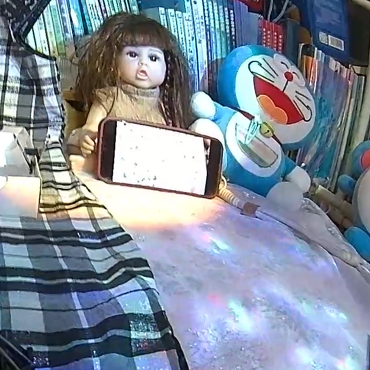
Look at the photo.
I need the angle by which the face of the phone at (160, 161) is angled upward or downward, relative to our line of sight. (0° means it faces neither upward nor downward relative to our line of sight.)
Down by 5 degrees

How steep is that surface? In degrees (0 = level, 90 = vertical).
78 degrees

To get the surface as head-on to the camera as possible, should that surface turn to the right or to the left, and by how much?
Turn it left by 23 degrees

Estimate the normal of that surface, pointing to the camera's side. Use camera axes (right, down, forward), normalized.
[0.44, 0.13, -0.89]

